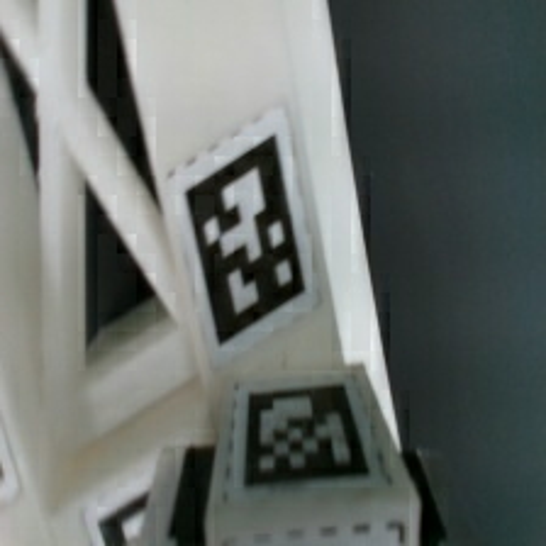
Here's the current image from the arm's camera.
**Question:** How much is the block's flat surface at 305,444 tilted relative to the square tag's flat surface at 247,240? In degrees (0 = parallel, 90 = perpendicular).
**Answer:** 86°

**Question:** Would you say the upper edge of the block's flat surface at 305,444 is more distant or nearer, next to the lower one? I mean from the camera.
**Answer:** more distant

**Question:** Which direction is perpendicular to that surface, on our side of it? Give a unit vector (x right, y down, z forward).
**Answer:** x=-0.02, y=-0.95, z=-0.30

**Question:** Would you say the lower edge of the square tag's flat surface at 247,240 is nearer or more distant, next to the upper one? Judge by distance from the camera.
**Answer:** more distant

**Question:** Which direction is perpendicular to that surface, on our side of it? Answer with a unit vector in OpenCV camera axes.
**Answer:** x=0.03, y=0.23, z=-0.97

